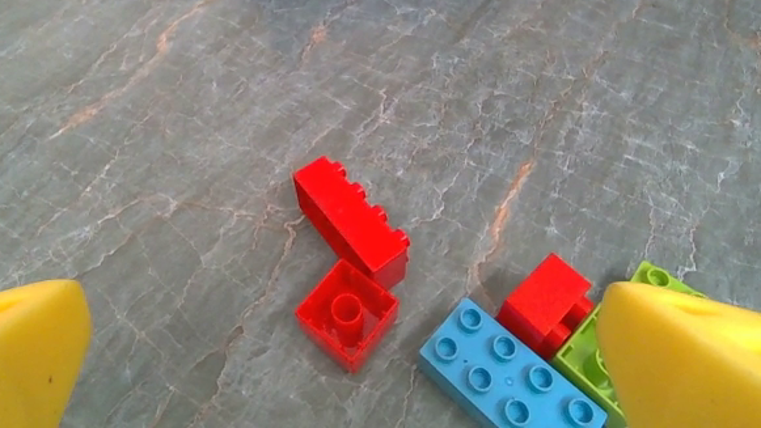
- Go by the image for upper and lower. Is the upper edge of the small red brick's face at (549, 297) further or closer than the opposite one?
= Further.
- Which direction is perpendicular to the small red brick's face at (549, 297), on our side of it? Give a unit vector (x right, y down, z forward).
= (-0.02, -0.49, -0.87)
